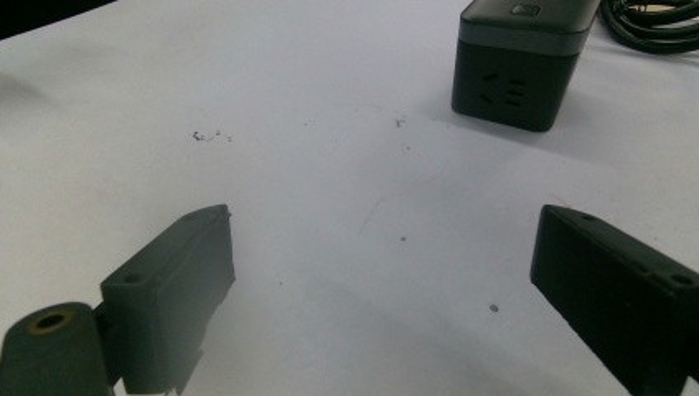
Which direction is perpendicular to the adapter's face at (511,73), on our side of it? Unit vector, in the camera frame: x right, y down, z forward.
x=-0.52, y=0.65, z=-0.56
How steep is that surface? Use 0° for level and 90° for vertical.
89°
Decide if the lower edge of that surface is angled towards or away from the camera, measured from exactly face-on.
away
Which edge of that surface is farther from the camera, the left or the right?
left
